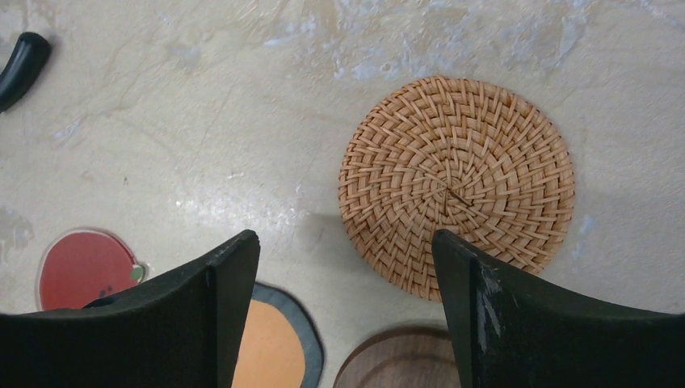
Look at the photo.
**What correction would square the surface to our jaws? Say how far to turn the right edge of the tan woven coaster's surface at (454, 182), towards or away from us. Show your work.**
Normal (right, down, forward): [-0.26, 0.02, -0.97]
Line between the fingertips: [1.00, 0.00, -0.02]
Result: Turn it 14 deg away from us.

